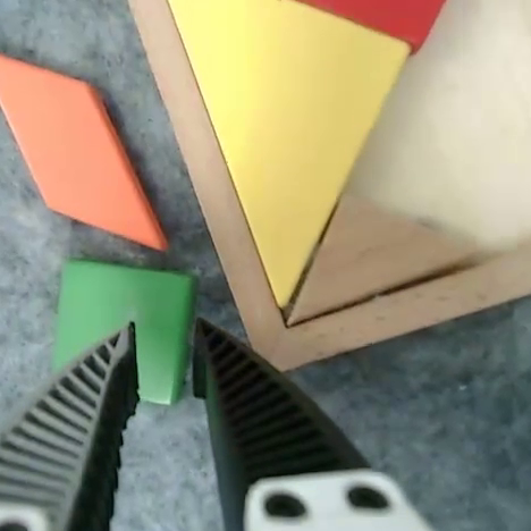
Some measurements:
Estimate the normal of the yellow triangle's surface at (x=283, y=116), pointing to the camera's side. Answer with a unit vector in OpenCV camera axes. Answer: x=-0.01, y=0.03, z=-1.00
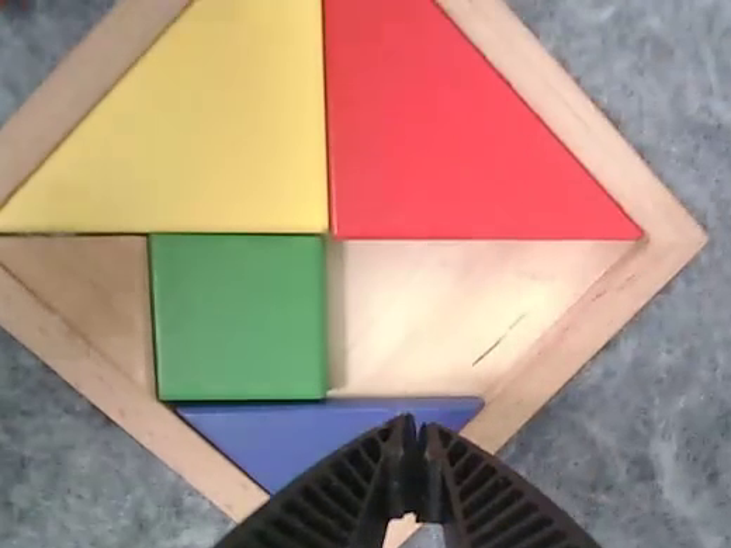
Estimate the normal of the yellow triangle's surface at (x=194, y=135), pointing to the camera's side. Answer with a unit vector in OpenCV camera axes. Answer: x=-0.06, y=0.05, z=-1.00
